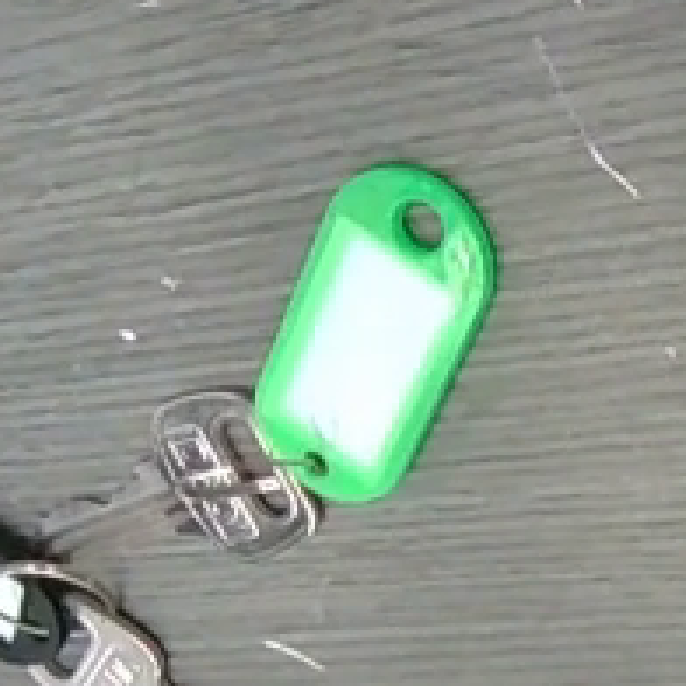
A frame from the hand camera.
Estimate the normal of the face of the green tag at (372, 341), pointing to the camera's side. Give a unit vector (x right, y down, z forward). [-0.54, 0.32, -0.78]
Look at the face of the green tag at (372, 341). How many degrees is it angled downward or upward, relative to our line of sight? 22 deg down
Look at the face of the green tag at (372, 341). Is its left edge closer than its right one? No
